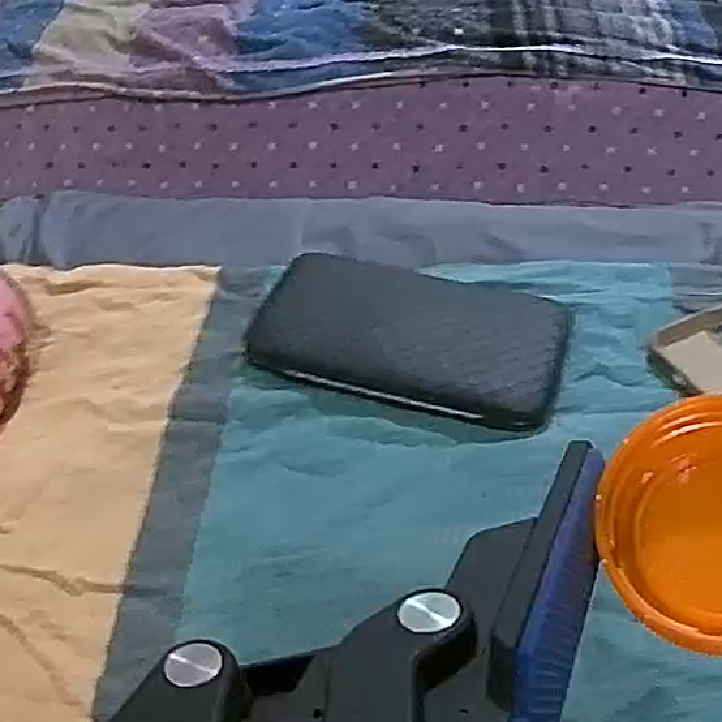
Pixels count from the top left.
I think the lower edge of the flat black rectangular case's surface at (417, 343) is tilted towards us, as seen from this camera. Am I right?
yes

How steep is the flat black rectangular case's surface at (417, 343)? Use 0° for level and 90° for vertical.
8 degrees

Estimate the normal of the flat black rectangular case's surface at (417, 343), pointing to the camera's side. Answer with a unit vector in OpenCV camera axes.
x=-0.09, y=-0.68, z=-0.73

